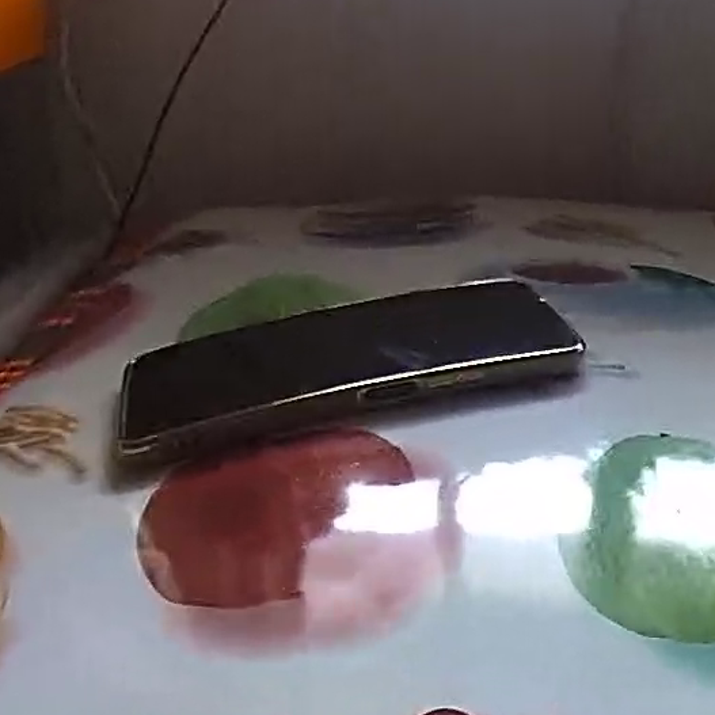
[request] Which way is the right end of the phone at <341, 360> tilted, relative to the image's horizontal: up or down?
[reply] up
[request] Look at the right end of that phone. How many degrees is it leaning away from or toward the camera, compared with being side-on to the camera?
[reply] away from the camera by 8°
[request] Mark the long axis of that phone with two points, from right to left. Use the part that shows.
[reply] <581, 320> and <108, 426>
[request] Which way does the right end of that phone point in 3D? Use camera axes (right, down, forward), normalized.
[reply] (0.97, -0.18, 0.15)
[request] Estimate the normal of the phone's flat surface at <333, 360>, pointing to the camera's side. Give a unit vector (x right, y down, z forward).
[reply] (-0.09, -0.88, -0.48)
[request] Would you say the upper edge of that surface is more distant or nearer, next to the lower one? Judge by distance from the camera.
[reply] more distant
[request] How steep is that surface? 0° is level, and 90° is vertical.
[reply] 1°
